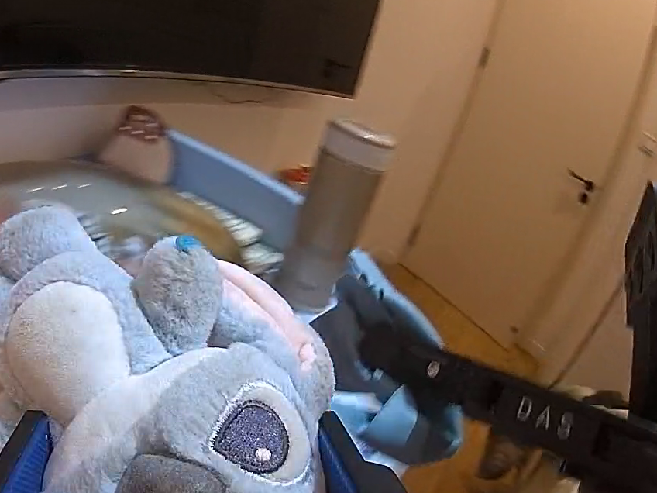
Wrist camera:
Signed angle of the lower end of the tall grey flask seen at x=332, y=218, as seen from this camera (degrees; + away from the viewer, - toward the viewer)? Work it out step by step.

Ends: lower x=296, y=310; upper x=363, y=125
Axis, upper to lower (right, down, forward): x=-0.34, y=0.86, z=0.38
Result: 20

